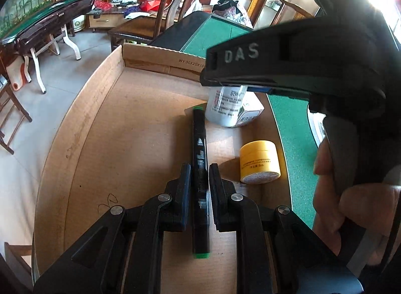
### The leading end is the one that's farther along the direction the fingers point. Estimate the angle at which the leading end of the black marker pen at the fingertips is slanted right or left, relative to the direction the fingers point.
0 degrees

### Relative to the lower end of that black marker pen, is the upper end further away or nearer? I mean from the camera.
further away

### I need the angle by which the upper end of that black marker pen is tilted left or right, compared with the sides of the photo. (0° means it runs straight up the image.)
left by 1 degree

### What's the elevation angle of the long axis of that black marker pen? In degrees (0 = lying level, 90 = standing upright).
6 degrees

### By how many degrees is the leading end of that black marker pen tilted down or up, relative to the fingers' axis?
up by 37 degrees

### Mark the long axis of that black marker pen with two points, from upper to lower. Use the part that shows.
(199, 105) and (200, 258)

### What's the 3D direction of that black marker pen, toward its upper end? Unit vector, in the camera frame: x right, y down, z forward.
x=-0.01, y=-0.84, z=0.53

